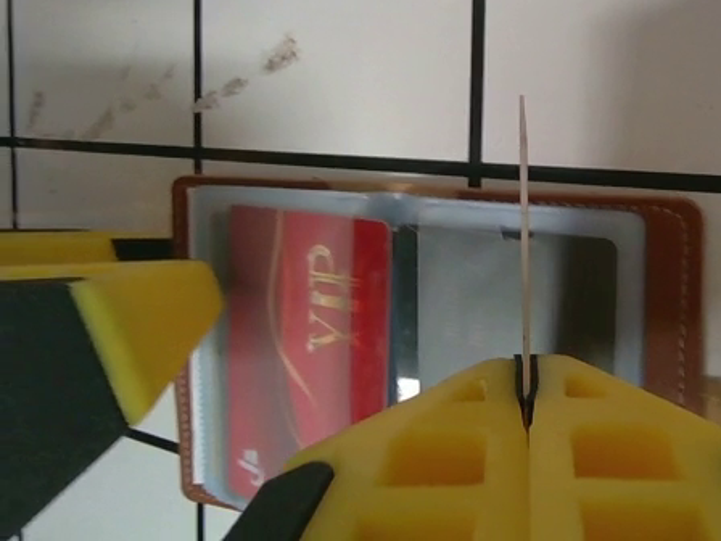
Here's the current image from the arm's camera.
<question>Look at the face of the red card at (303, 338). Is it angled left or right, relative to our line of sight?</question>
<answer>left</answer>
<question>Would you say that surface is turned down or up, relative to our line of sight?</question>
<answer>down</answer>
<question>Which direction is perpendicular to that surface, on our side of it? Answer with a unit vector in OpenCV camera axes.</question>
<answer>[-0.60, 0.19, -0.78]</answer>
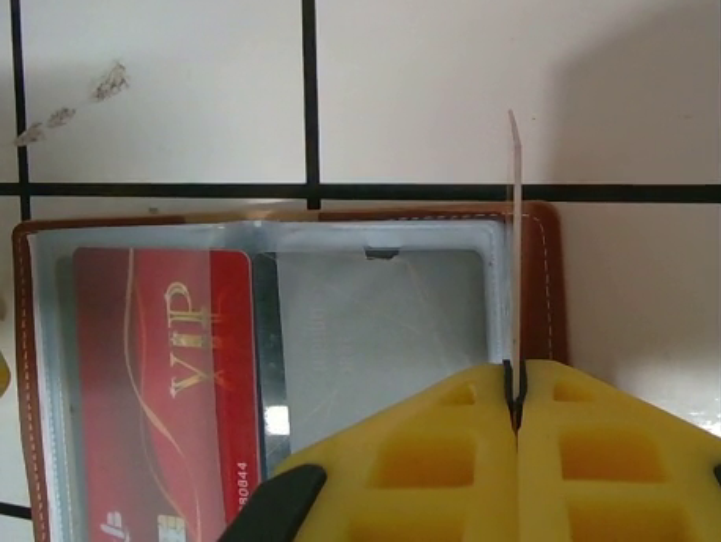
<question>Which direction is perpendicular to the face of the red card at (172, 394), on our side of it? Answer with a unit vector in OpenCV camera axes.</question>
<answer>[-0.48, 0.19, -0.85]</answer>
